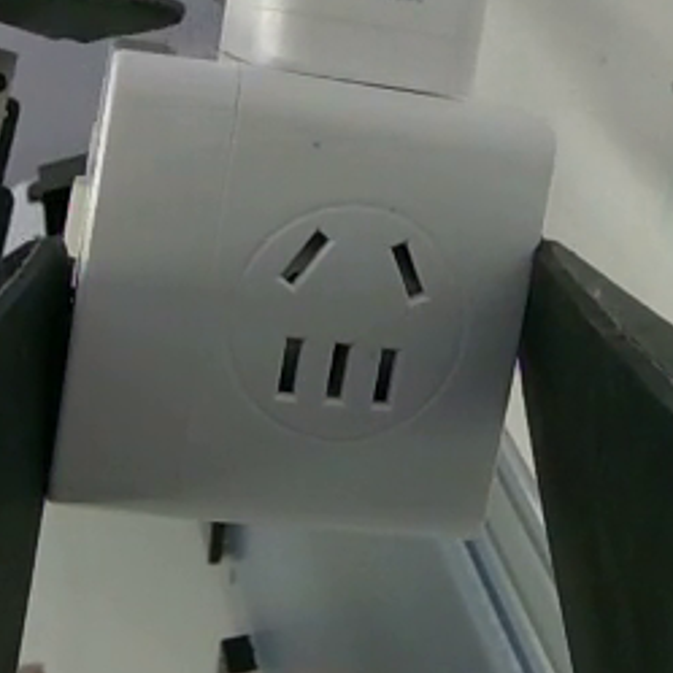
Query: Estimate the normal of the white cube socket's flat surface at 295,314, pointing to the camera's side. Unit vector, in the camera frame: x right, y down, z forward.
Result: (0.15, 0.25, -0.96)
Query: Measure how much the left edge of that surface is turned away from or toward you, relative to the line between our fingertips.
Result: 7° toward me
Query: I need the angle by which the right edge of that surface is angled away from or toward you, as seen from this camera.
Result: 7° away from me
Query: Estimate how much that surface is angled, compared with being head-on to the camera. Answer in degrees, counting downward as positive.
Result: 13
